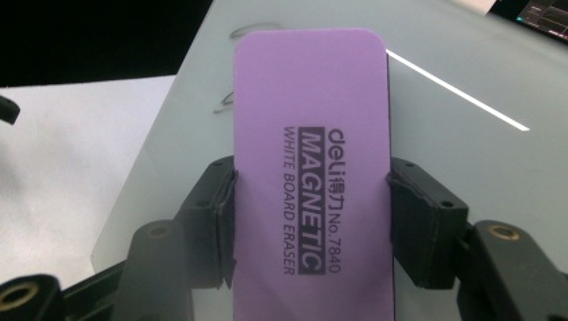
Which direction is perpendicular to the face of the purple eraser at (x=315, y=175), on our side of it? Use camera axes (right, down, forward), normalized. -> (-0.09, -0.03, -1.00)
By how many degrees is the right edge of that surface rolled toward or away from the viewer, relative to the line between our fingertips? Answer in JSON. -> {"direction": "toward", "degrees": 6}
